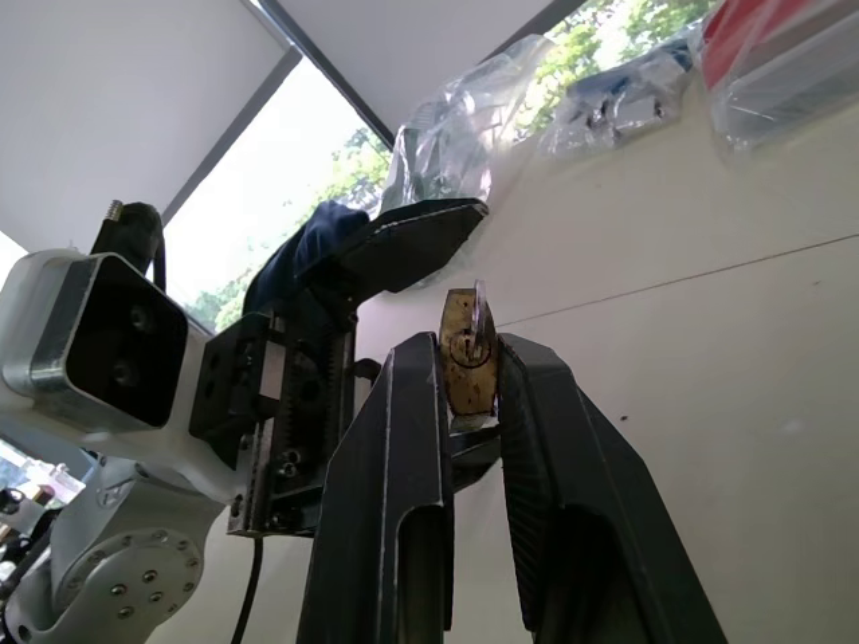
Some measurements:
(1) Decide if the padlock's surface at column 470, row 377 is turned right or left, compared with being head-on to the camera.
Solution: Right.
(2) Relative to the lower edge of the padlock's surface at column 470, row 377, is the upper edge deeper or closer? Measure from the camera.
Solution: Closer.
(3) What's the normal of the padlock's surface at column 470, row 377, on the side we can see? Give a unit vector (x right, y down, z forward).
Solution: [0.20, 0.14, -0.97]
